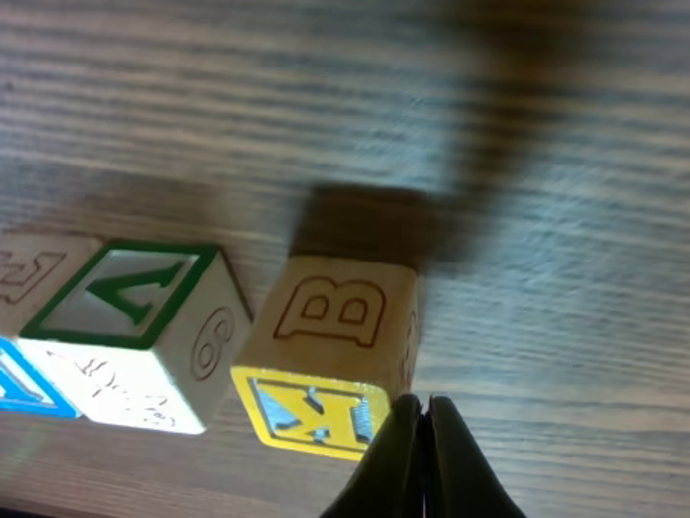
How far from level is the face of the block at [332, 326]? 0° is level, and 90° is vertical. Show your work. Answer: Normal (right, down, forward): [-0.11, -0.69, -0.71]
Up: [-0.27, 0.67, -0.70]
Result: 86 degrees.
